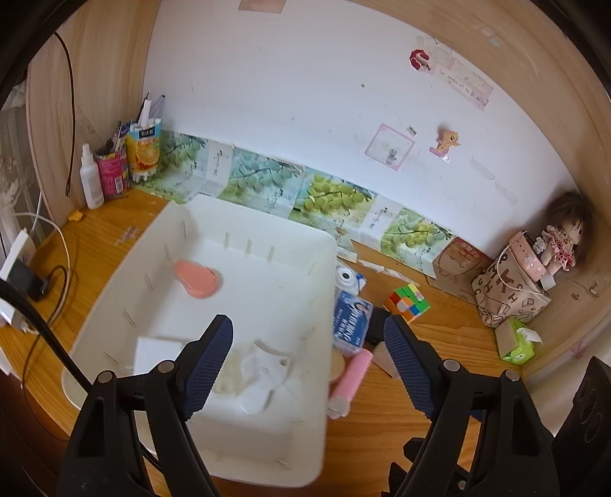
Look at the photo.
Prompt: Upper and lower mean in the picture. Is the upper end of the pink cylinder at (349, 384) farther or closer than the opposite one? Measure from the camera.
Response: farther

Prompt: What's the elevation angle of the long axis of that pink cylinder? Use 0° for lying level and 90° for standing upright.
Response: 4 deg

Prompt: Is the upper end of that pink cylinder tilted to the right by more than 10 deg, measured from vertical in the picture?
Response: yes

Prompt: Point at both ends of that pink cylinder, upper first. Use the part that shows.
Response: (366, 349) and (330, 419)

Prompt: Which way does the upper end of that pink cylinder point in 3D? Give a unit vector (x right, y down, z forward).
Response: [0.49, -0.43, 0.76]

